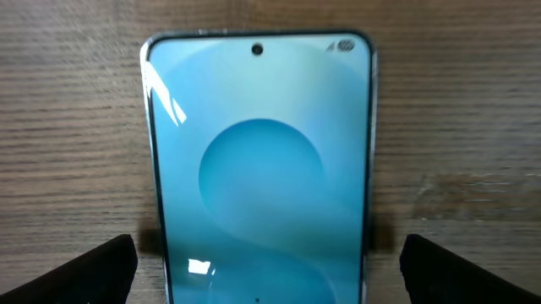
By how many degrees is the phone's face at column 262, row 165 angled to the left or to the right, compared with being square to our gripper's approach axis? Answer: 1 degree to the right
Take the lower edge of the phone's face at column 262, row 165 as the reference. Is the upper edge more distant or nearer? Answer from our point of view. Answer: Nearer
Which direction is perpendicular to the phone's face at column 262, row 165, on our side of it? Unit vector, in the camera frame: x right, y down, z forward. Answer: x=0.01, y=0.17, z=-0.98
